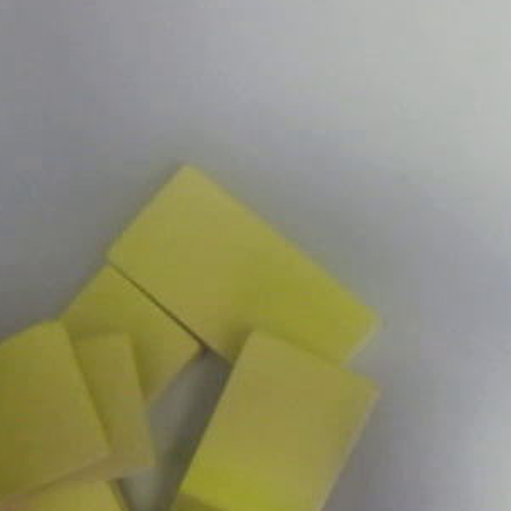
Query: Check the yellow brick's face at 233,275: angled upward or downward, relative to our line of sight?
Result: upward
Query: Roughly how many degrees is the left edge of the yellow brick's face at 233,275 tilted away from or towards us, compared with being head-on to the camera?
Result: away from us by 4 degrees
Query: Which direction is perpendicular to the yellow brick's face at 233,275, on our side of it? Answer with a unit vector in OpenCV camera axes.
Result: x=-0.04, y=-0.22, z=-0.97
